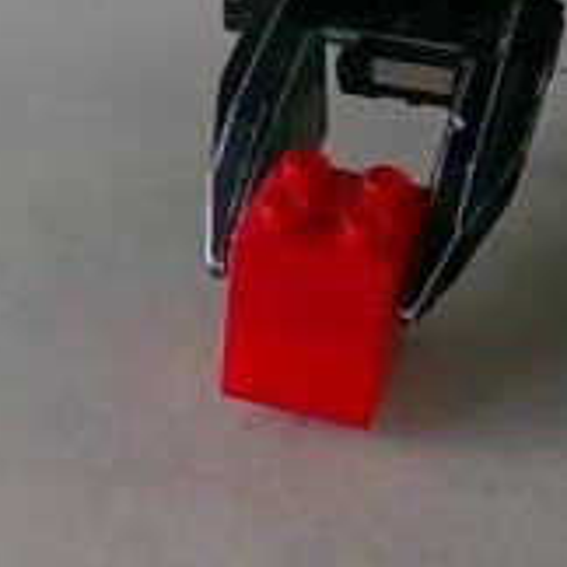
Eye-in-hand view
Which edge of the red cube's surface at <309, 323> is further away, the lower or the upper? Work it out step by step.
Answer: Normal (right, down, forward): [-0.29, 0.40, -0.87]
Result: Lower
